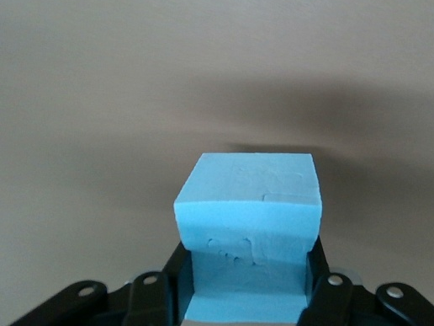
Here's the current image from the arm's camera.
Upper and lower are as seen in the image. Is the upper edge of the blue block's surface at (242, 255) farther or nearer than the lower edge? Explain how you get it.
Normal (right, down, forward): [-0.17, 0.38, -0.91]
Result: Nearer

